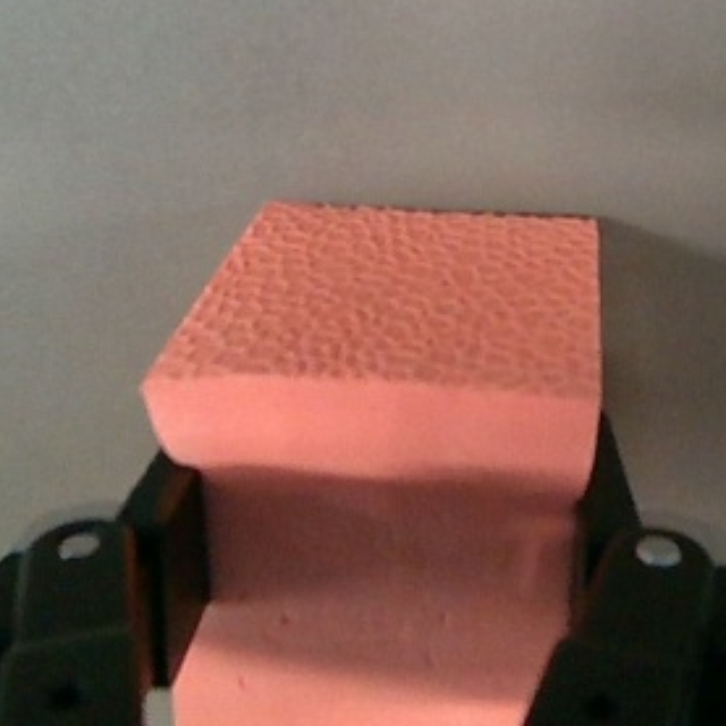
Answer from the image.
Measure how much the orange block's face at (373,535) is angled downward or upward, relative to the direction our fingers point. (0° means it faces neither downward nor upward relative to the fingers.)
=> downward by 11°
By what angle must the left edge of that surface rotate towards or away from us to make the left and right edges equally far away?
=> turn it towards us by 13°
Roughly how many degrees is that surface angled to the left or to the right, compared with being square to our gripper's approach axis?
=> to the left by 6°
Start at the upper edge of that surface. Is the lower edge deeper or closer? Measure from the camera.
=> deeper
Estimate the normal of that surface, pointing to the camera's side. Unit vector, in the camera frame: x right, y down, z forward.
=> (-0.18, 0.50, -0.85)
